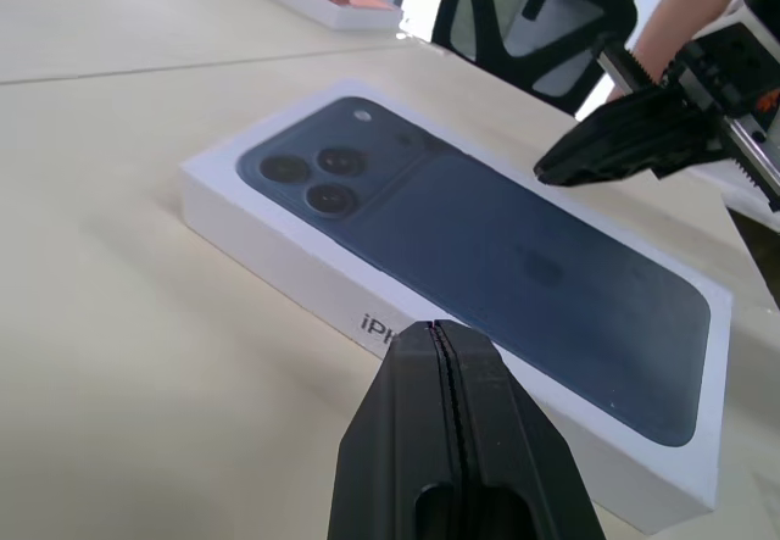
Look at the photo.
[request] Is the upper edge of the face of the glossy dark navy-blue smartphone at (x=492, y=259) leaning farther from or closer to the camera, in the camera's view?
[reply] Farther
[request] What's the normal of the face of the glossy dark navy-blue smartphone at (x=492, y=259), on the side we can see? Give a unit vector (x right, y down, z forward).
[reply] x=0.28, y=-0.70, z=-0.65
